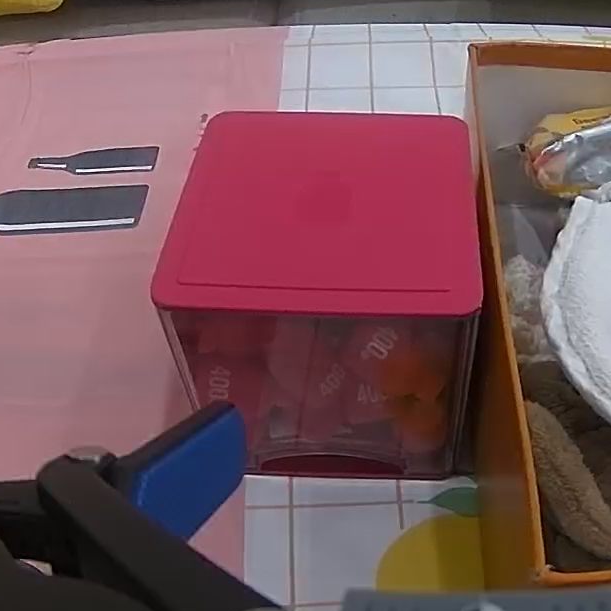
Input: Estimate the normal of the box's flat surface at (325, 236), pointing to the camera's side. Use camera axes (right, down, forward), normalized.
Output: x=-0.08, y=-0.65, z=-0.76
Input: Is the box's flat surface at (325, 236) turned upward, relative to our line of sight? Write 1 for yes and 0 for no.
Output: 1
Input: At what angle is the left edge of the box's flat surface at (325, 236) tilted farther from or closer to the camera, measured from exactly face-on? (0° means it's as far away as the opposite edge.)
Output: farther by 4°
